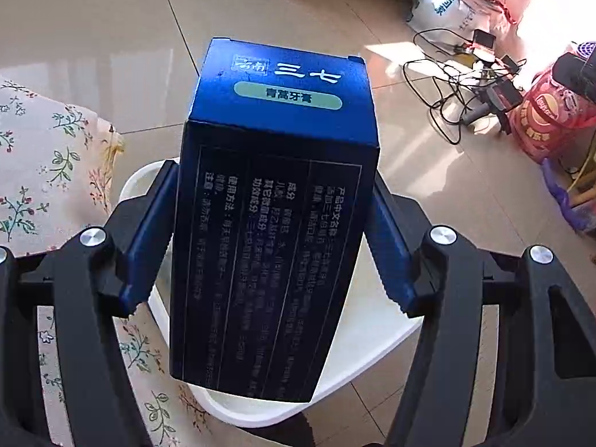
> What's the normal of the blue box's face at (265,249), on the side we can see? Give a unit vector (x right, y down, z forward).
[0.09, 0.40, -0.91]
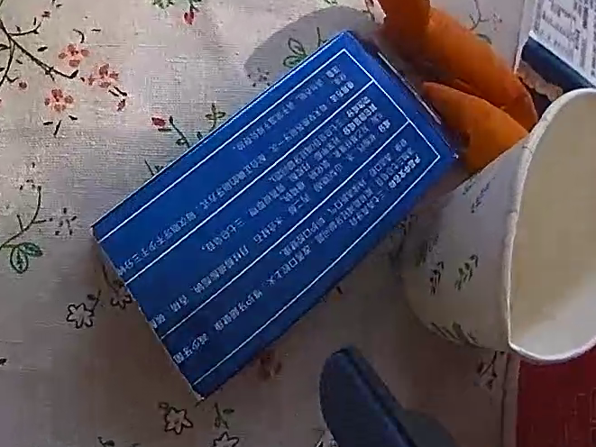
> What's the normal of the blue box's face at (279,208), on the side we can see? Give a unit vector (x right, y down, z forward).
[0.27, -0.24, -0.93]
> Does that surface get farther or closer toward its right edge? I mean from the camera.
Farther.
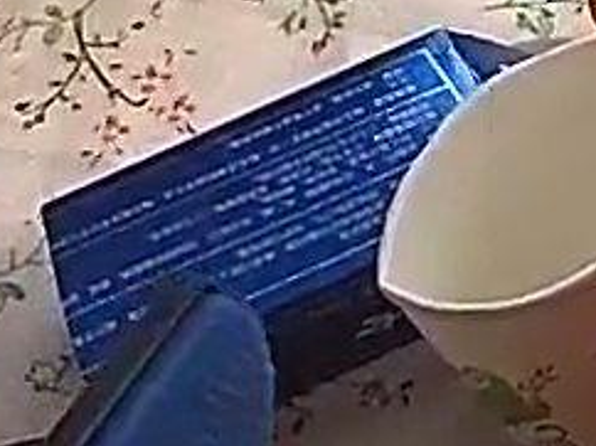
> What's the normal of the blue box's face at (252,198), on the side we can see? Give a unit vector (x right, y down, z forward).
[-0.21, -0.63, -0.75]
